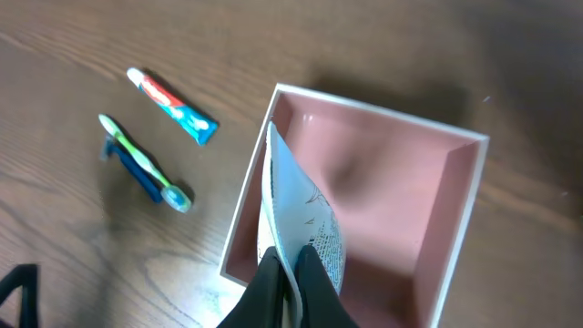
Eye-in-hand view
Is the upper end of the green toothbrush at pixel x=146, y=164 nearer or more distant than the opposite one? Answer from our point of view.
more distant
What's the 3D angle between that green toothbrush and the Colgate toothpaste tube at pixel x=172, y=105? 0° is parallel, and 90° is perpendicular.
8 degrees
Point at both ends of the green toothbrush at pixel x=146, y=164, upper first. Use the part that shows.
x=99, y=114 and x=188, y=210
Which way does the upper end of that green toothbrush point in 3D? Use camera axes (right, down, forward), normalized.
(-0.73, -0.65, 0.22)
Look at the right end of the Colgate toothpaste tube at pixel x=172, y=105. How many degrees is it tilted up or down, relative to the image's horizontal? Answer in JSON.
{"direction": "down", "degrees": 39}
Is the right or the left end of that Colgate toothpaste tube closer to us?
right
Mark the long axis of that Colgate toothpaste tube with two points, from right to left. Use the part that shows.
x=211, y=137 and x=128, y=70
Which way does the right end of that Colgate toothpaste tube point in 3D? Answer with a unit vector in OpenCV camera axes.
(0.78, 0.62, -0.10)
